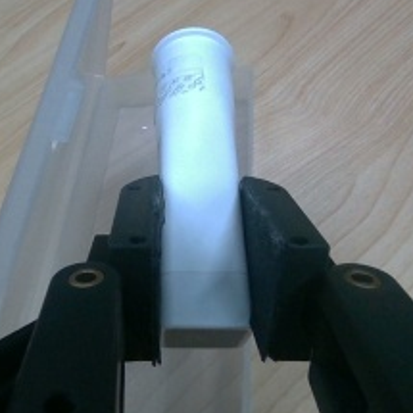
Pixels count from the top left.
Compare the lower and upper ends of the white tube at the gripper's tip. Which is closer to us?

lower

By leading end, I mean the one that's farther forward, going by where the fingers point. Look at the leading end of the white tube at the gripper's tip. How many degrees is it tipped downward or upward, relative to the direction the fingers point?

44° up

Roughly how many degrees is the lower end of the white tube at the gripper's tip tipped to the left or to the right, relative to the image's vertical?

4° right

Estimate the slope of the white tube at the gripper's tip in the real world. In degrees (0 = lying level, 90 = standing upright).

3°

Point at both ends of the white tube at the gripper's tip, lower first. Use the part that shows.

(210, 347) and (190, 29)

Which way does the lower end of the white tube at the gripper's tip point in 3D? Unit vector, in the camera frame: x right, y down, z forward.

(0.06, 0.89, -0.46)

